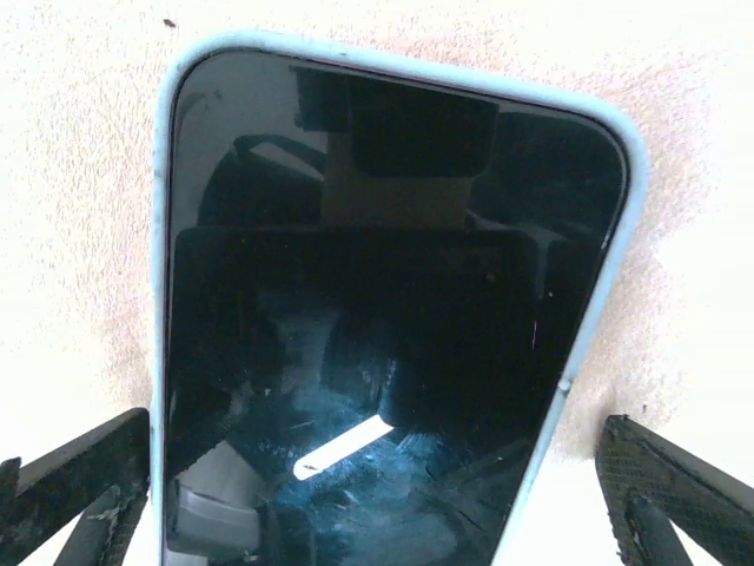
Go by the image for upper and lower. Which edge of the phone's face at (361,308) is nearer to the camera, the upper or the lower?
The upper edge
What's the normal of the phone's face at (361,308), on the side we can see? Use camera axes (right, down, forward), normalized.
(-0.03, 0.34, -0.94)
